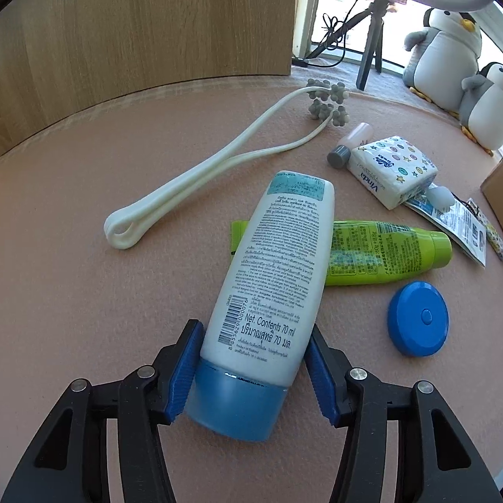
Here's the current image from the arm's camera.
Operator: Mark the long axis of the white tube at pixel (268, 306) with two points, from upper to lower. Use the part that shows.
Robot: (305, 173) and (225, 436)
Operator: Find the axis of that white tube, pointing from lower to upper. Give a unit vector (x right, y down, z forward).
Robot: x=0.30, y=-0.89, z=0.34
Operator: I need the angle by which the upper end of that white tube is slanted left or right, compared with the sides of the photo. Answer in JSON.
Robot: {"direction": "right", "degrees": 17}
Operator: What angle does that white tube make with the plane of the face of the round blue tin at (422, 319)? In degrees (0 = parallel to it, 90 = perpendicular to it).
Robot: 5°
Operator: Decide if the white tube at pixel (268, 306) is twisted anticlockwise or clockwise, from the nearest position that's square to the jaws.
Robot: clockwise
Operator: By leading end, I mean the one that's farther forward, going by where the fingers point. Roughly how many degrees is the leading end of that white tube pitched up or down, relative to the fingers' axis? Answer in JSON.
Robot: {"direction": "up", "degrees": 57}
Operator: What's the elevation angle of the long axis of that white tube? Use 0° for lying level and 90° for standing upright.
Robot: 6°
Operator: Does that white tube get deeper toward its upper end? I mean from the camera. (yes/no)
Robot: yes
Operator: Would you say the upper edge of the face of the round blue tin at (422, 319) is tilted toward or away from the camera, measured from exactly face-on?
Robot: away
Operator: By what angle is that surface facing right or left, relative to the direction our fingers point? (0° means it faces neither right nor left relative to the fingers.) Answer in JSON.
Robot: {"direction": "none", "degrees": 0}
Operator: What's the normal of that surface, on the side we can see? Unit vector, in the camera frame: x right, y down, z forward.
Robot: x=0.01, y=-0.44, z=-0.90
